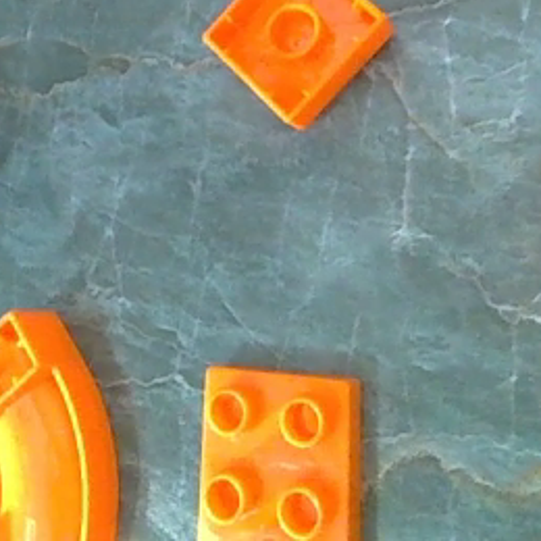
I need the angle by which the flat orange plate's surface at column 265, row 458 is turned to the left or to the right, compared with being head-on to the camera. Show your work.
Normal (right, down, forward): x=-0.31, y=-0.07, z=-0.95
Result: 19° left.

